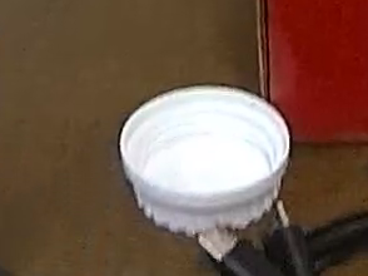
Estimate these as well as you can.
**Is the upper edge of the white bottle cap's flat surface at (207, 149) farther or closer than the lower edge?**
farther

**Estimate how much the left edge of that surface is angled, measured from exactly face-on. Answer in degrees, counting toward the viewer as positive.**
-4

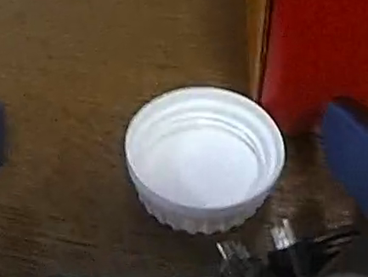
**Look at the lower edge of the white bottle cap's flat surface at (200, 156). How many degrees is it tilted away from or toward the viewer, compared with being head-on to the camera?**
37 degrees toward the viewer

